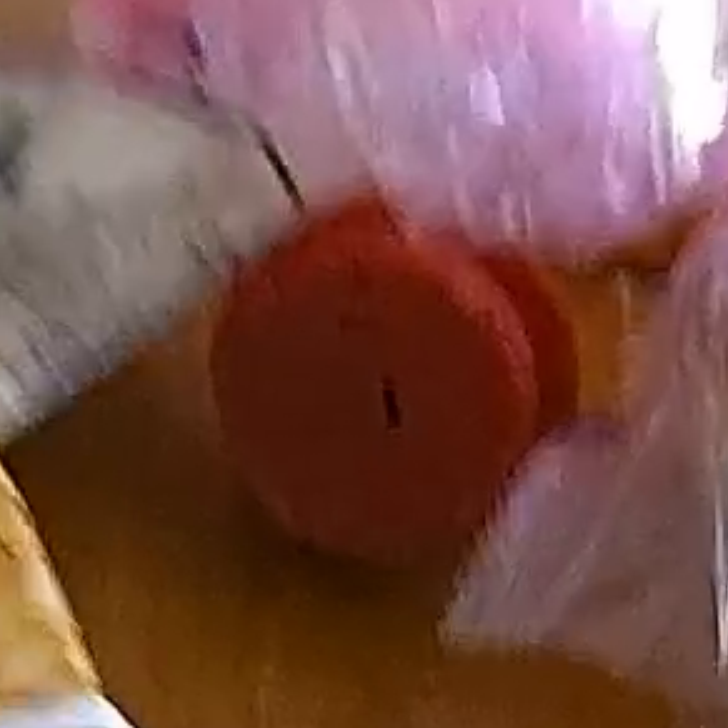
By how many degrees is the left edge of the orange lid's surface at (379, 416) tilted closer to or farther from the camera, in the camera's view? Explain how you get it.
Normal (right, down, forward): (-0.09, 0.15, -0.98)
Result: farther by 4 degrees
